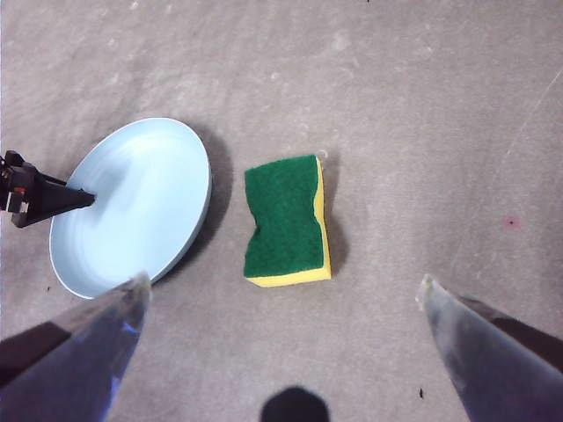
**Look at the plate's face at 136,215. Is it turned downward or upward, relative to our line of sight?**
Upward.

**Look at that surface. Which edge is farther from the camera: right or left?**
The left edge.

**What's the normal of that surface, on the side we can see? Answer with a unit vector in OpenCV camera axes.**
x=-0.40, y=-0.36, z=-0.85

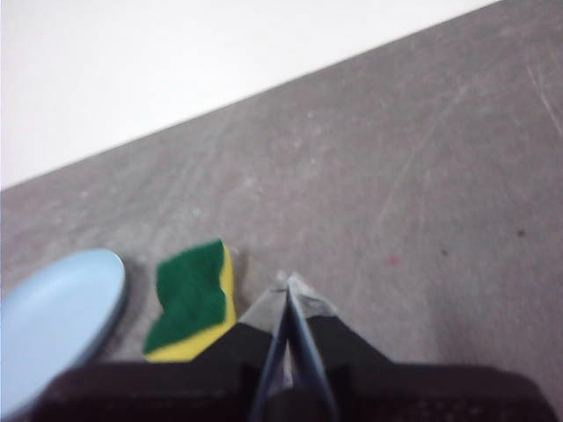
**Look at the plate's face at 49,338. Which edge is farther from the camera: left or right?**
The left edge.

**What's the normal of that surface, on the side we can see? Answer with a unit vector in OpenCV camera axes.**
x=-0.38, y=-0.74, z=-0.55

